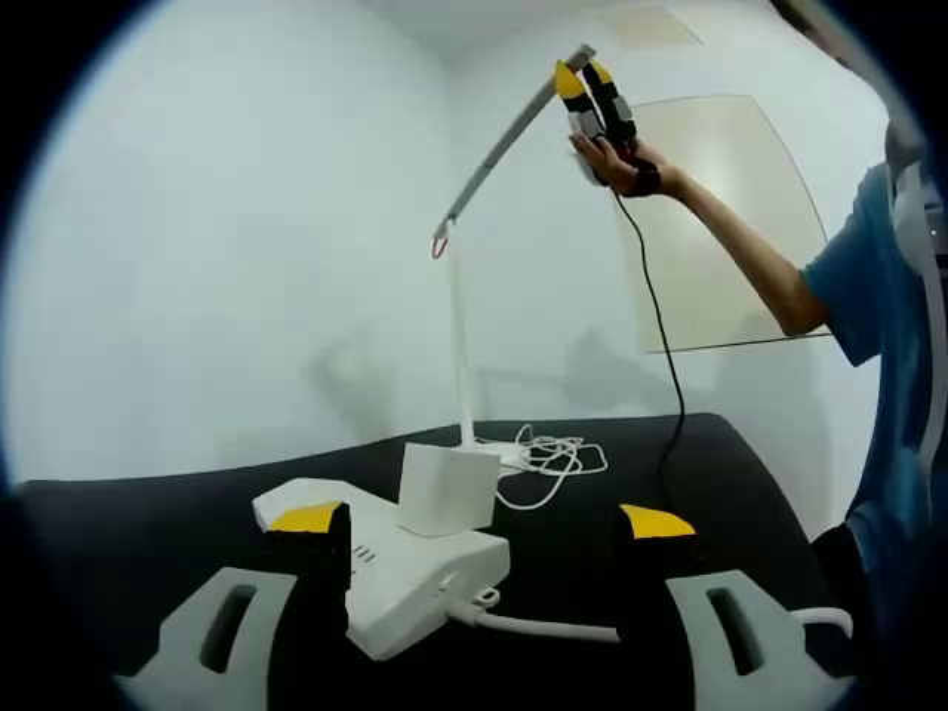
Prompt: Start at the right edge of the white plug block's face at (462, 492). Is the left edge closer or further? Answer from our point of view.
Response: Closer.

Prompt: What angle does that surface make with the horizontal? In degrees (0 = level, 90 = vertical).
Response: 87 degrees.

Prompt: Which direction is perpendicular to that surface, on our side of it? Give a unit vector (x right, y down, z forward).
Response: (0.76, -0.06, -0.65)

